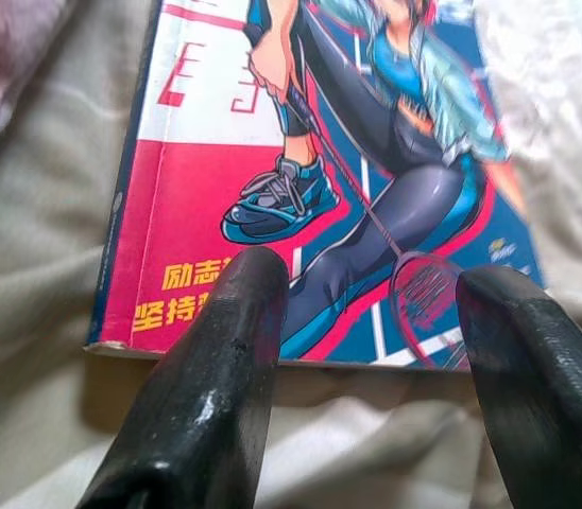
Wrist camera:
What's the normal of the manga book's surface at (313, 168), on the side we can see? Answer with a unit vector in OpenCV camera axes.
(0.44, -0.31, -0.84)
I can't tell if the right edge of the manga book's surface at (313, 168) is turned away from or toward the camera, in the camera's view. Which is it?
away
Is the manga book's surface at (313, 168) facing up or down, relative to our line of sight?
up
